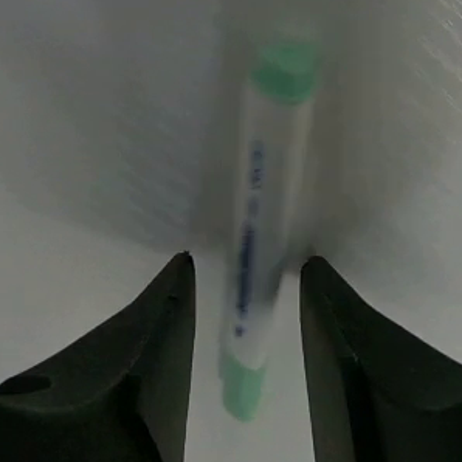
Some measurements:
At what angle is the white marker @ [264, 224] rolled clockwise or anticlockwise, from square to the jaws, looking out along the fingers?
7° clockwise.
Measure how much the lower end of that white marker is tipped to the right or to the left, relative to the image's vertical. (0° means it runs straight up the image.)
9° left.
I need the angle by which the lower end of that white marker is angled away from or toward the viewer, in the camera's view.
45° away.
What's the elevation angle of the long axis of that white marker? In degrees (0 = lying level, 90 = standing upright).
4°.
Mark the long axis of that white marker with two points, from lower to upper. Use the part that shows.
[232, 419] and [294, 36]
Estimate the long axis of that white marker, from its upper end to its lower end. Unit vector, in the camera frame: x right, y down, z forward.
x=-0.09, y=0.74, z=0.66
